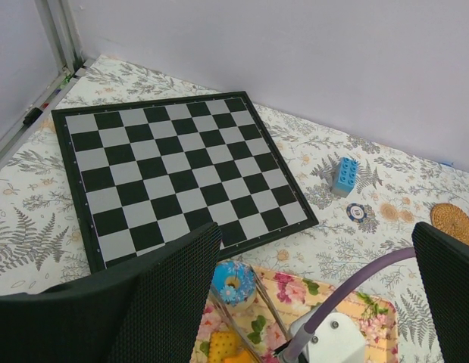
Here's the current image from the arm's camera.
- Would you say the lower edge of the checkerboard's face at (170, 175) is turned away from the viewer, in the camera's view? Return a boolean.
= false
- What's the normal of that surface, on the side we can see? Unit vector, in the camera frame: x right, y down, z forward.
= x=0.14, y=-0.56, z=-0.82
